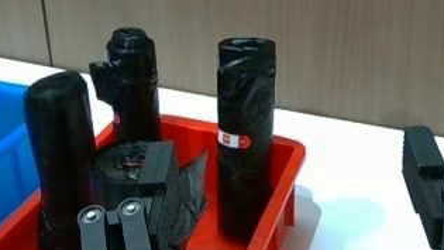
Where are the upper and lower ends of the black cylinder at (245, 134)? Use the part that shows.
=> (247, 38) and (242, 239)
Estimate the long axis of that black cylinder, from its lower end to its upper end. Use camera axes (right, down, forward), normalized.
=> x=0.01, y=-0.90, z=-0.43
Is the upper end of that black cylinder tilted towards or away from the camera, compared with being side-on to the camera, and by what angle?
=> Towards by 27°.
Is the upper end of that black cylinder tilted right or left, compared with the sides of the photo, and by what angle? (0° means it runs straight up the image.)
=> Right by 2°.
